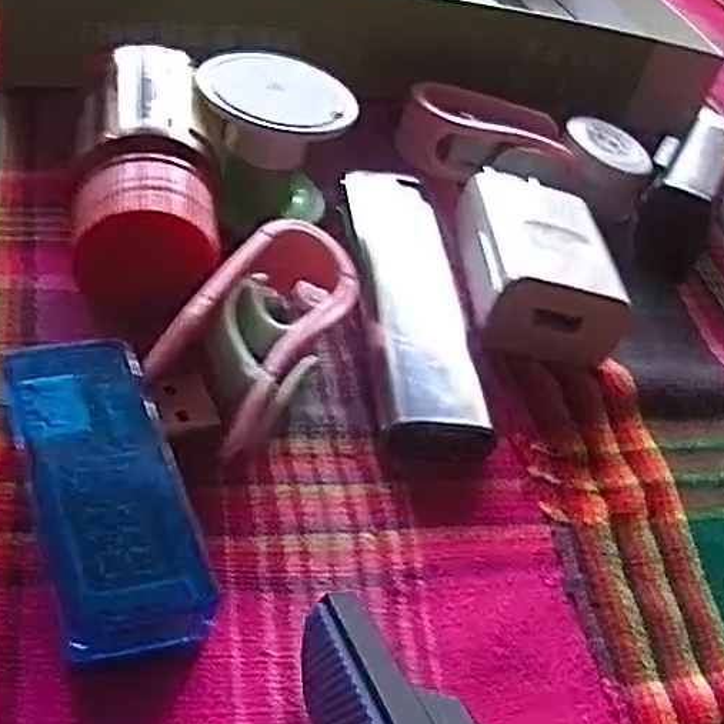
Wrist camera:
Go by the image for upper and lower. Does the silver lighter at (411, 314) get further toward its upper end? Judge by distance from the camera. Yes.
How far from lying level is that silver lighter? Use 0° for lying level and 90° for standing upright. 1°.
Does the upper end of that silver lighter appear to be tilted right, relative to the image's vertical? No.
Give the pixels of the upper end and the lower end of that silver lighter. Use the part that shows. (379, 164) and (437, 465)
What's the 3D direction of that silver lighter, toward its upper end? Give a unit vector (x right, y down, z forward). x=-0.09, y=-0.74, z=0.67
